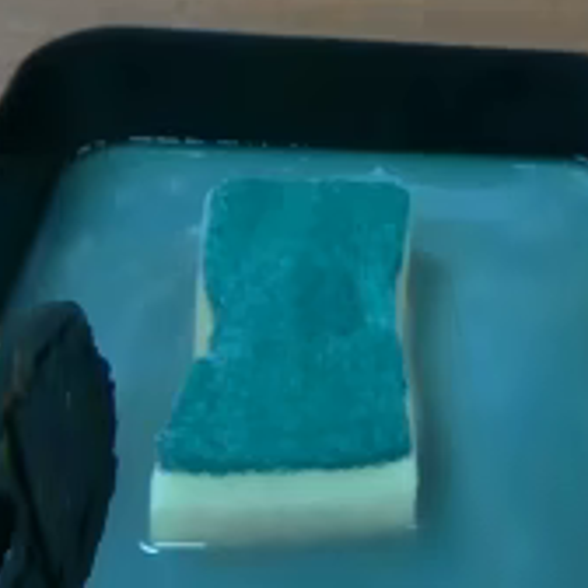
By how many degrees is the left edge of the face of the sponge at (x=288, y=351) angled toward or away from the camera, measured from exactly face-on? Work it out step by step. Normal (right, down, forward): x=-0.04, y=-0.70, z=-0.72
Result: Away from the camera by 3°
